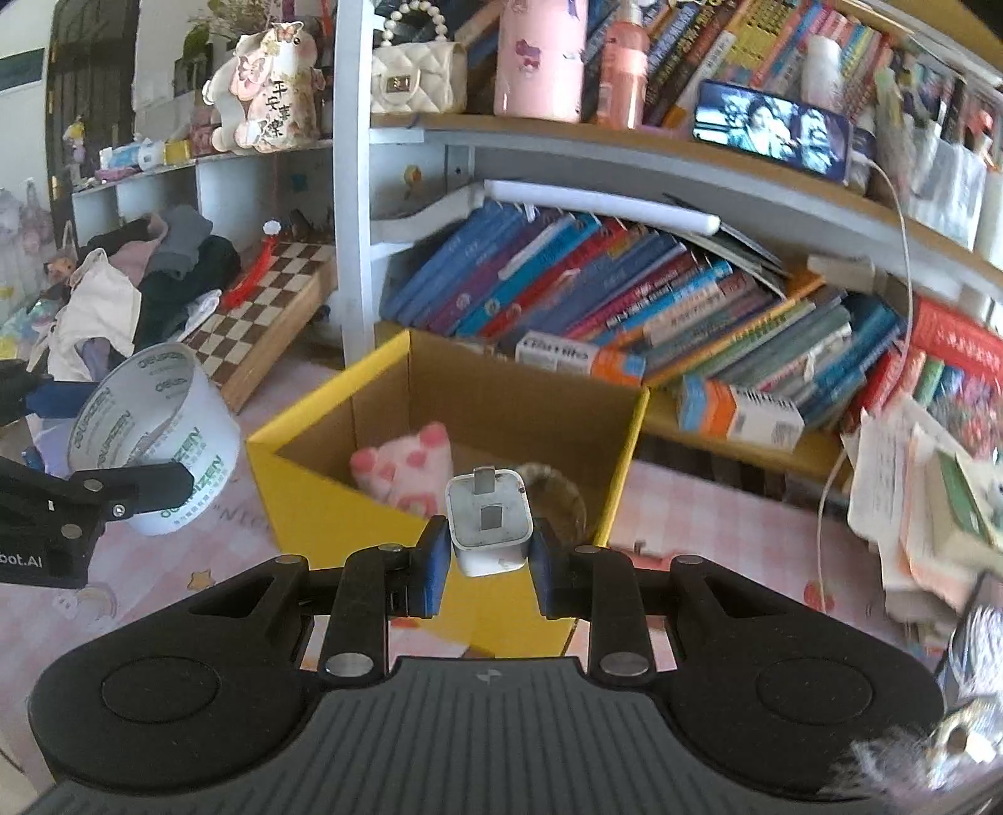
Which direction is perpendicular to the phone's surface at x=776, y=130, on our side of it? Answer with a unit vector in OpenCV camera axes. [-0.48, 0.20, -0.85]
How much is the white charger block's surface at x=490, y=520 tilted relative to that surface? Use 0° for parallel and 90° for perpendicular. 55°
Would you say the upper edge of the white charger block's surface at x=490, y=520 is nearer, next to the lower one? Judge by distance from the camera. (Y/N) N
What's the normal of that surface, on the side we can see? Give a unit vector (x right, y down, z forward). [-0.07, -0.61, -0.79]
